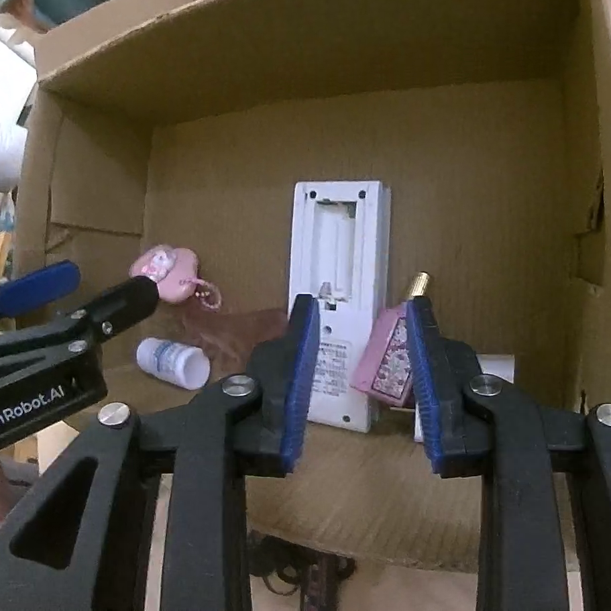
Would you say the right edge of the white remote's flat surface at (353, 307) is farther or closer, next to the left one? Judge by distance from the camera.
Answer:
closer
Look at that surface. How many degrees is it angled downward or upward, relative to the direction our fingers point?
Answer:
23 degrees up
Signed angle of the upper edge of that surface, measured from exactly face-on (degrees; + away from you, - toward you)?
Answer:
-6
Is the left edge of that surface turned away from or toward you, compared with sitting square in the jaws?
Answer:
away
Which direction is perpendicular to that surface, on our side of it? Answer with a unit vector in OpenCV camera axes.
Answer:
(-0.53, 0.08, -0.85)
